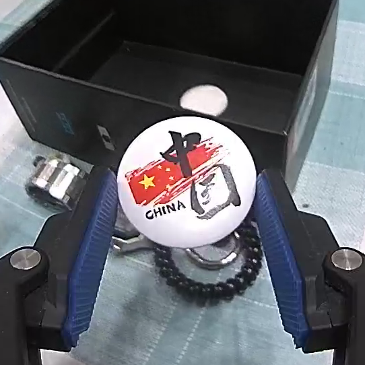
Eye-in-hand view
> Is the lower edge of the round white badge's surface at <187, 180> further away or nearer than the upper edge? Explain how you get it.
Normal (right, down, forward): x=-0.08, y=-0.29, z=-0.95
Result: Nearer
